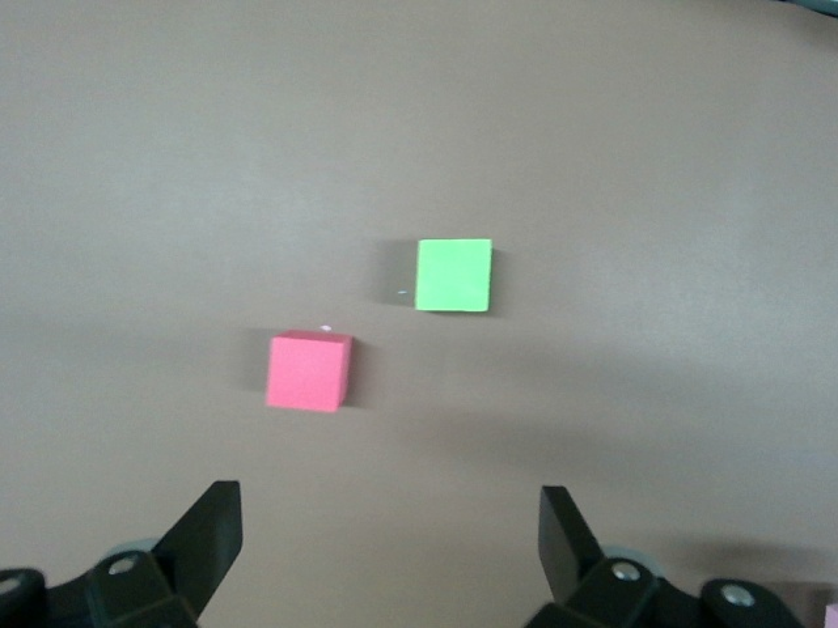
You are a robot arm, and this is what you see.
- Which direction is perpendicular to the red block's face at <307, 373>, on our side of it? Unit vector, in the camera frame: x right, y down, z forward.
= [-0.04, 0.00, -1.00]
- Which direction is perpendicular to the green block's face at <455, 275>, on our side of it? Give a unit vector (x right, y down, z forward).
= [0.00, 0.05, -1.00]
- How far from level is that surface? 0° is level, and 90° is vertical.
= 0°
